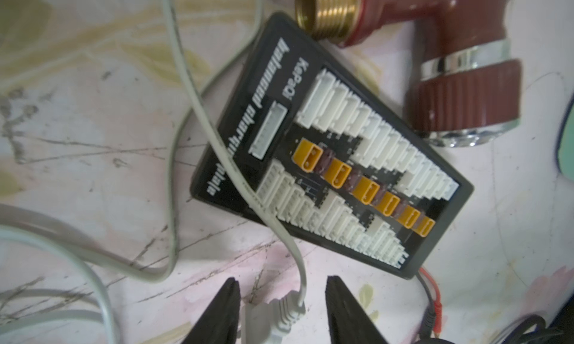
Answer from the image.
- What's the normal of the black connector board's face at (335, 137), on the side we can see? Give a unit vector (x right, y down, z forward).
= (0.30, 0.33, -0.89)
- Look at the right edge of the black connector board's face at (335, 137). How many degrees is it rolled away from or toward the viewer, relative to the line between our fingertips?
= Away from the viewer by 16°.
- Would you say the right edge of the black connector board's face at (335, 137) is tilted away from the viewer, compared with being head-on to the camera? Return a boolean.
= True
